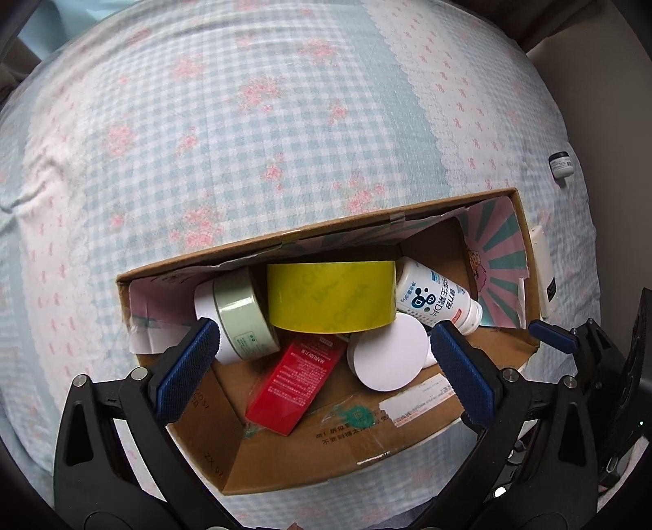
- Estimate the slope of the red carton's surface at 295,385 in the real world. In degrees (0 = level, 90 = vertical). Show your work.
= Normal (right, down, forward): [0.29, -0.05, -0.96]
Up: [0.22, -0.01, -0.98]
Result: 5 deg
